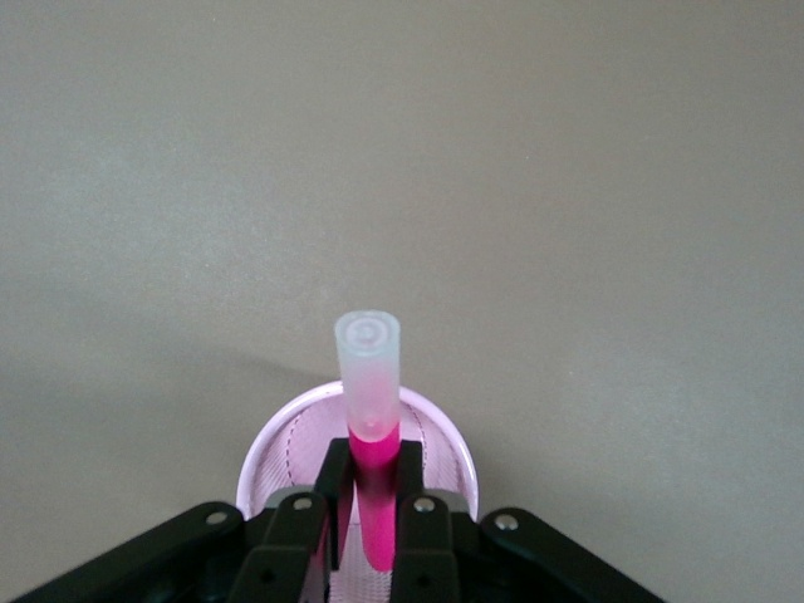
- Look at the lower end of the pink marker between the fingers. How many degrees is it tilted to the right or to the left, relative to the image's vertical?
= right by 2 deg
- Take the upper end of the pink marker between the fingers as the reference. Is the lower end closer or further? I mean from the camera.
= further
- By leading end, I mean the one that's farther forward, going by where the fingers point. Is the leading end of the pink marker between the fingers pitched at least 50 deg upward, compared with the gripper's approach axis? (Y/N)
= N
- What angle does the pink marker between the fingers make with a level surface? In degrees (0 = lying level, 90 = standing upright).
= 43 deg
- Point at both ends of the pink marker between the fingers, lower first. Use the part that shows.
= x=379, y=571 and x=371, y=311
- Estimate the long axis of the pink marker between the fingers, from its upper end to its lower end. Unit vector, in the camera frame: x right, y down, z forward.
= [-0.01, 0.81, 0.59]
